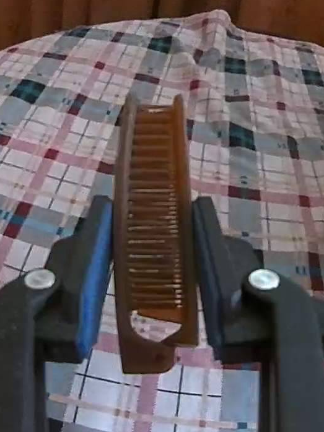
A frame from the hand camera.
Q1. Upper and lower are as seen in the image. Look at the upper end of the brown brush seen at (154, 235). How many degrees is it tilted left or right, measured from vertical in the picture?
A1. 2° left.

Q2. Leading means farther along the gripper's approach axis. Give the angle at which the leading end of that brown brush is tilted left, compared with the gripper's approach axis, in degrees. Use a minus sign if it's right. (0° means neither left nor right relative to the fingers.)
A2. 2

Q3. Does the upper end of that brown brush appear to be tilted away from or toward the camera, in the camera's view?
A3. Away.

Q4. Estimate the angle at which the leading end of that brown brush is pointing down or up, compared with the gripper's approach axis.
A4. 35° up.

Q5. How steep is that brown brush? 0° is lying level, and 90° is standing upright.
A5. 12°.

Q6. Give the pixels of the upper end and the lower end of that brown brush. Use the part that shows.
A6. (148, 95) and (160, 373)

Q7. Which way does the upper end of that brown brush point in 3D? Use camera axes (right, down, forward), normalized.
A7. [-0.05, -0.91, 0.40]

